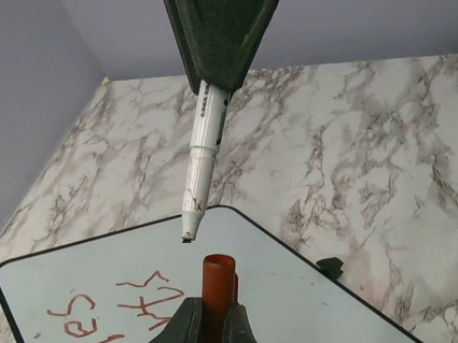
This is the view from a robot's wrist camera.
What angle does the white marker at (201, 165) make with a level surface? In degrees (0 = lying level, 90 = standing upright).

33 deg

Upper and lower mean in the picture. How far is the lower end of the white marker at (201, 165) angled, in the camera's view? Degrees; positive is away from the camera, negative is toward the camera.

-7

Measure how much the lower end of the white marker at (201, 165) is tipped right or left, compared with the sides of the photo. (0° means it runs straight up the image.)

9 deg left

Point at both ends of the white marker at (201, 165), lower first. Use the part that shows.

(188, 242) and (214, 83)

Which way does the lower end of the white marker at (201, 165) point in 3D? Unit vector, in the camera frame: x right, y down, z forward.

[-0.17, 0.98, -0.12]

